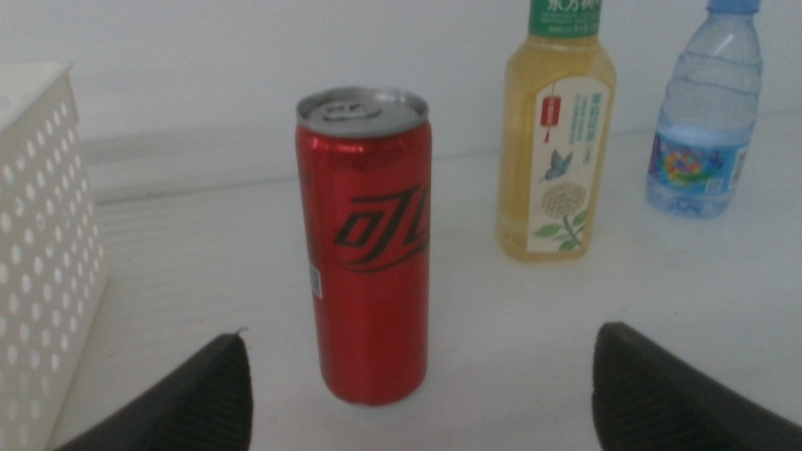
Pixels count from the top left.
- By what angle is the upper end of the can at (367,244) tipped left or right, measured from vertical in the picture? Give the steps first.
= Ends: upper (359,86); lower (375,405)
Result: 3° left
